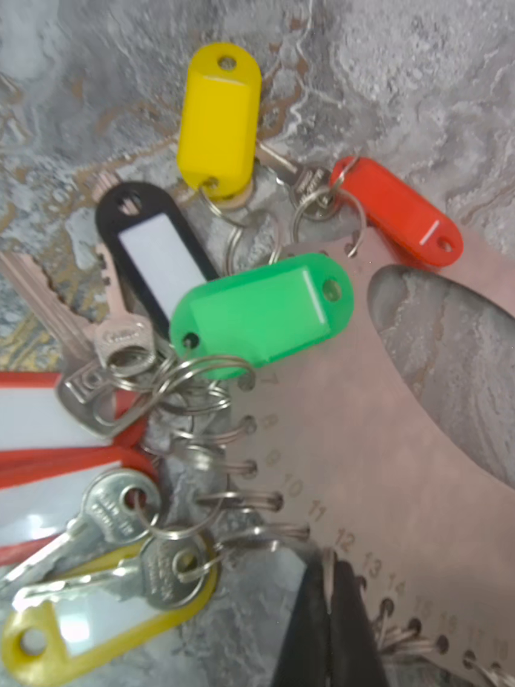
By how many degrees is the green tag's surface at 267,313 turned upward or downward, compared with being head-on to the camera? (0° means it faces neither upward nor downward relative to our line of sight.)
8 deg up
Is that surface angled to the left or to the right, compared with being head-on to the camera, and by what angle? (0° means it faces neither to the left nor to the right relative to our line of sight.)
2 deg right
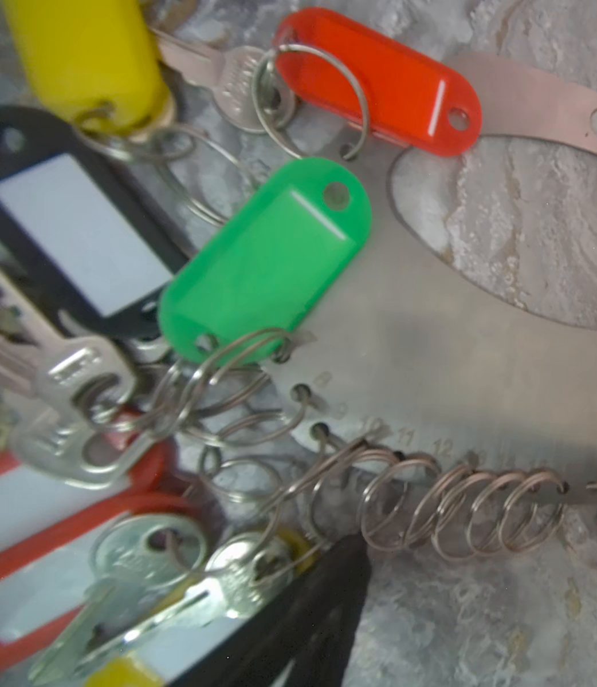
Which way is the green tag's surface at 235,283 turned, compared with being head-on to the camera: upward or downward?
Down
